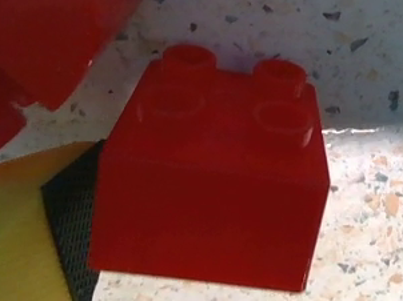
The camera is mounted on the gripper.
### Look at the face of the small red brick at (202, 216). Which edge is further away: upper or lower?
the lower edge

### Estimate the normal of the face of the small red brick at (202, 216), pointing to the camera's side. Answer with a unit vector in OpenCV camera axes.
x=-0.13, y=0.54, z=-0.83

